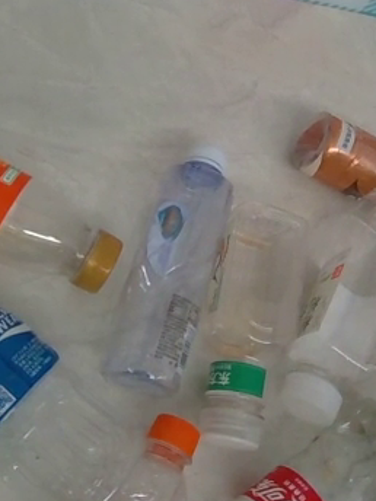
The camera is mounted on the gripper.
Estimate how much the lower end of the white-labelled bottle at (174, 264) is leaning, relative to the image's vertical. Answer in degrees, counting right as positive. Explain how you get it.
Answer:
Ends: lower (135, 388); upper (211, 147)
Result: -17
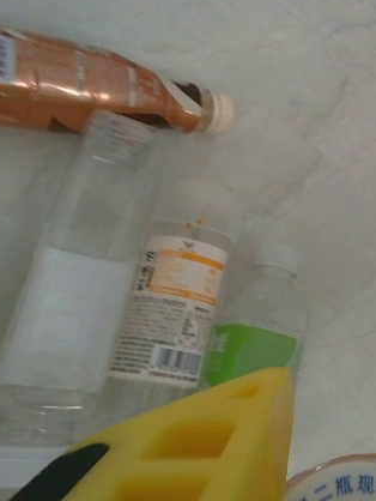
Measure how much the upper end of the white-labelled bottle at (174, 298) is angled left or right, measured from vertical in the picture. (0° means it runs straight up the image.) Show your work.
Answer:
Ends: upper (201, 178); lower (144, 432)
Result: Right by 13°
